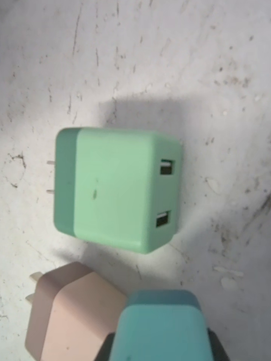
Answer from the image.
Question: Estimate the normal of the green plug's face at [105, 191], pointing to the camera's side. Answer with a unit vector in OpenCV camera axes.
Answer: [-0.52, 0.03, -0.85]

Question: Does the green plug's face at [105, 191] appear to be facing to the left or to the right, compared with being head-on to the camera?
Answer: left

